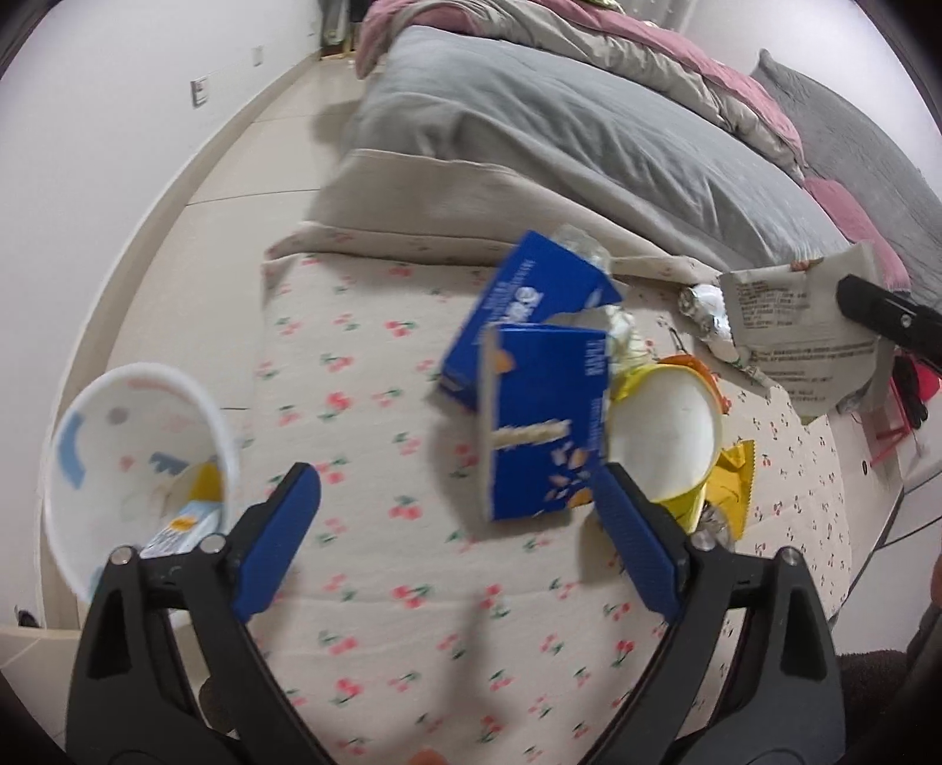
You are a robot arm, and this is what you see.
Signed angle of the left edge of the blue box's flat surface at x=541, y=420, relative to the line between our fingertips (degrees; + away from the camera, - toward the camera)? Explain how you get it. Normal (right, down, forward): [0.16, 0.23, -0.96]
Line between the fingertips: [1.00, 0.01, 0.05]
Result: -6
